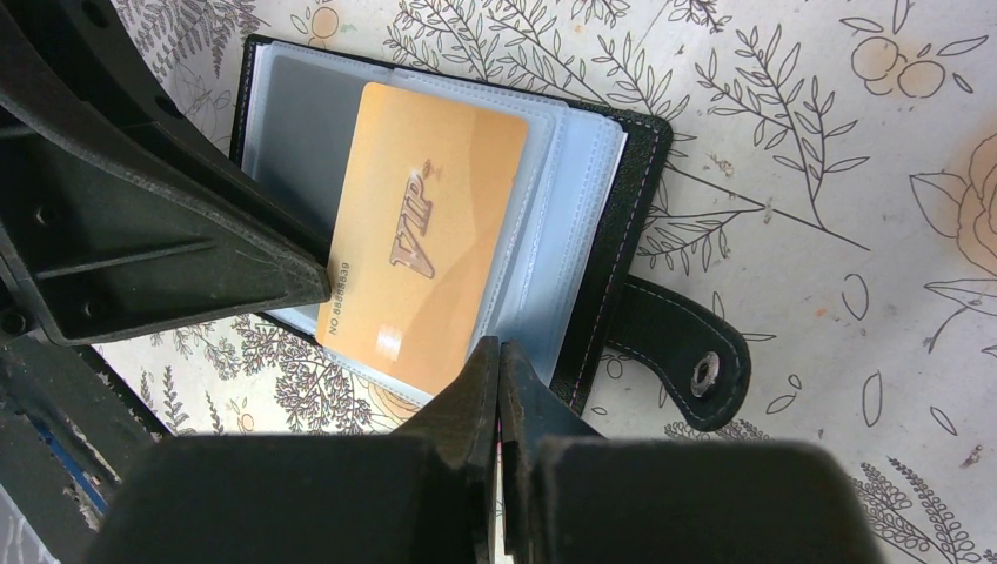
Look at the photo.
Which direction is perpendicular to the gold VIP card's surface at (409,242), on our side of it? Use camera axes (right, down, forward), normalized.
(-0.34, 0.12, -0.93)

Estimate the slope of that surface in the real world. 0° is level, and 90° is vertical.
7 degrees

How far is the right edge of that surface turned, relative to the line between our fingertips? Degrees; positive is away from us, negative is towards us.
-19

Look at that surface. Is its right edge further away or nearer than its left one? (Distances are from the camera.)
nearer

